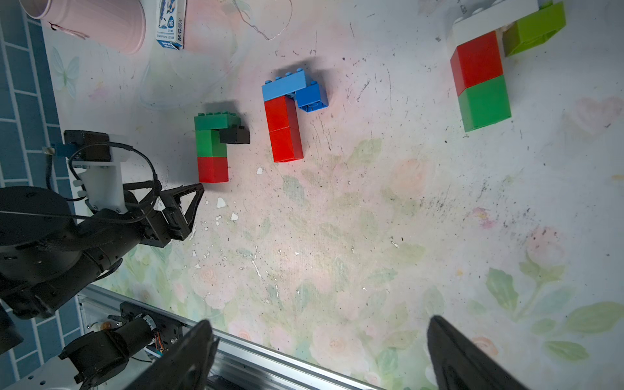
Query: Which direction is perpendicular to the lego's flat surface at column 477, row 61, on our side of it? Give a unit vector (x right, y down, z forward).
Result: [-0.39, 0.13, -0.91]
